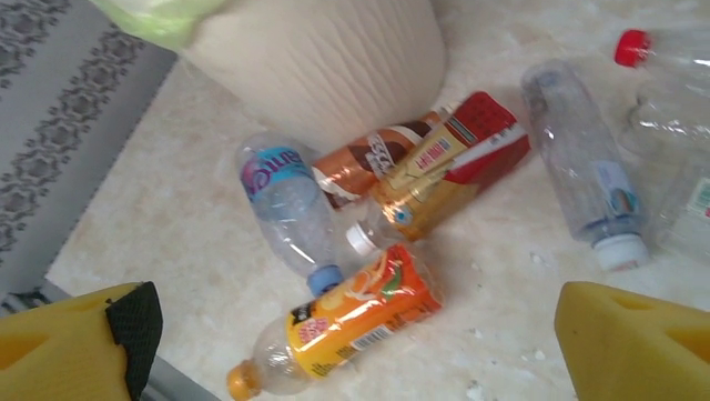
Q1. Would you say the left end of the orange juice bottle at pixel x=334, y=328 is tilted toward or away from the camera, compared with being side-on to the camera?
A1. away from the camera

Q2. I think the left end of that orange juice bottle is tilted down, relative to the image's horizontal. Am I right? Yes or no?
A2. yes

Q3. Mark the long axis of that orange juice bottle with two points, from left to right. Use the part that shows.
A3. x=229, y=391 and x=429, y=271

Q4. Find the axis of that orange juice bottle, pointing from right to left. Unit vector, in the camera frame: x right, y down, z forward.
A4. [-0.81, 0.53, 0.26]

